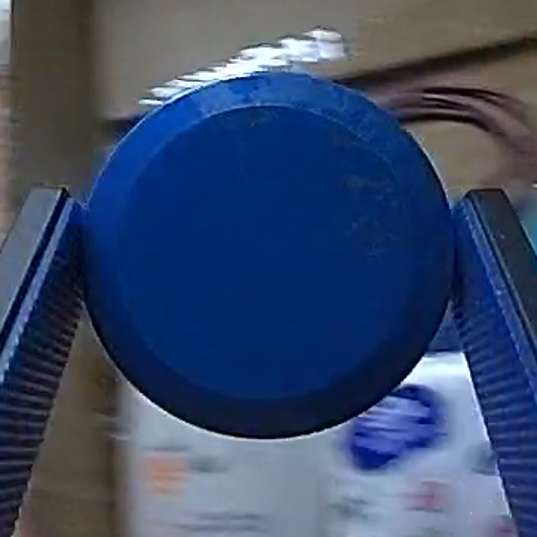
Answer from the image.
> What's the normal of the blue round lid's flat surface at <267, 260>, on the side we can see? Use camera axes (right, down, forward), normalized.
[-0.04, -0.06, -1.00]
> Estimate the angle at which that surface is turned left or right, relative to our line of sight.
Left by 2°.
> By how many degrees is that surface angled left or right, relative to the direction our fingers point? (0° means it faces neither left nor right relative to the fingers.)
Left by 3°.
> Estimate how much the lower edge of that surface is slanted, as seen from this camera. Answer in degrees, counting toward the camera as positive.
4
